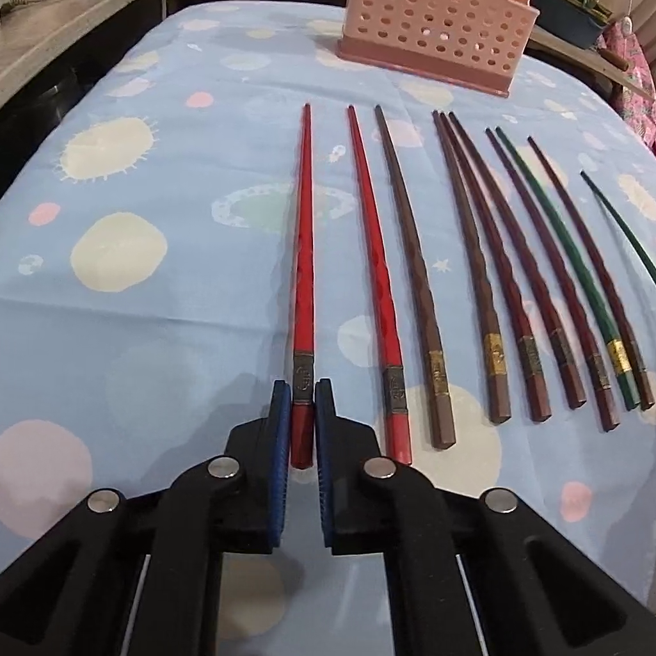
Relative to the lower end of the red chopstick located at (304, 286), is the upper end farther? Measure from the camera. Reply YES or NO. YES
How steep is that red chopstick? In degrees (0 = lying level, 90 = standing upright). 4°.
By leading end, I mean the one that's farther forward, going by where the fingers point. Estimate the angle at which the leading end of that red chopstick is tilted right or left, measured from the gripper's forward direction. 1° right.
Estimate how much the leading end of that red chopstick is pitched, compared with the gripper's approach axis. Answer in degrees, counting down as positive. -35
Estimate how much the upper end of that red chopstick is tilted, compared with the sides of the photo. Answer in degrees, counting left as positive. -1
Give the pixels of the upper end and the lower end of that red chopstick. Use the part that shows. (306, 103) and (302, 468)
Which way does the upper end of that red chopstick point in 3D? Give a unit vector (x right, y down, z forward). [-0.03, -0.83, 0.55]
